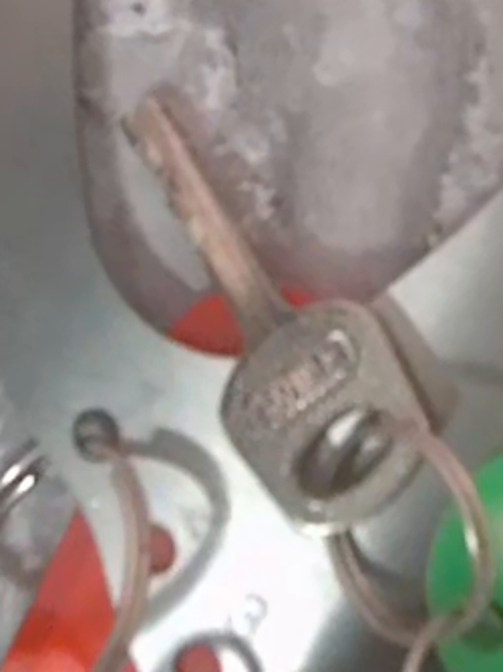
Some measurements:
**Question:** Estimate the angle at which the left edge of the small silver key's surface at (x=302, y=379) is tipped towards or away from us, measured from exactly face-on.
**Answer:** away by 13 degrees

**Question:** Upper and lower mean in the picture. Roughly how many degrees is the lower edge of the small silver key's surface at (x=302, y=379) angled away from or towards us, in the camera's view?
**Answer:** away by 12 degrees

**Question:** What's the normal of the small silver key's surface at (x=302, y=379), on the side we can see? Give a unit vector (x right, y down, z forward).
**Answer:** x=-0.26, y=0.17, z=-0.95

